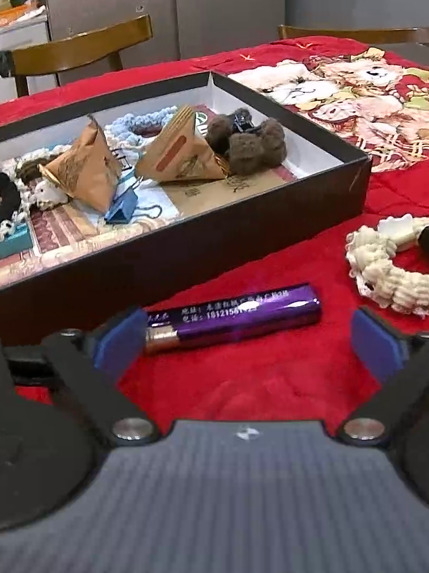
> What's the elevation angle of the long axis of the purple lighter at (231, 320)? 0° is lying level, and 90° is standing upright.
0°.
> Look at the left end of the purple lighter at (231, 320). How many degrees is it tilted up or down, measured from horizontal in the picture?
Down by 11°.
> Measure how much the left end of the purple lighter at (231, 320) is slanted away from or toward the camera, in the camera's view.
Toward by 6°.
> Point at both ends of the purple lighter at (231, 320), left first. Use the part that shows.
(142, 337) and (321, 301)
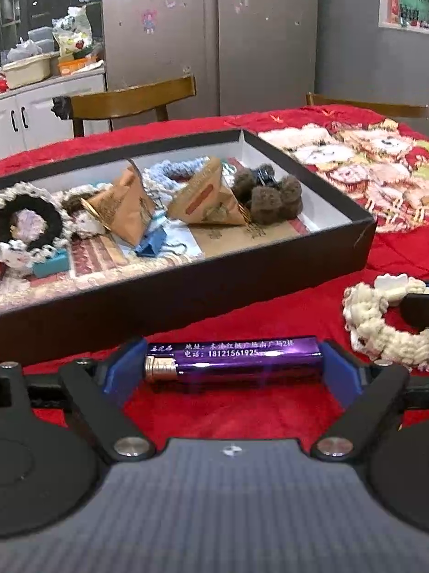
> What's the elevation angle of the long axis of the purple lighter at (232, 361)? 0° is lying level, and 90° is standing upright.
1°.
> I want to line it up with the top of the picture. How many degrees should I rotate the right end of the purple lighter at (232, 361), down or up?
Turn it down by 4°.
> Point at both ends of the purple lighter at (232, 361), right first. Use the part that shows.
(321, 353) and (144, 364)
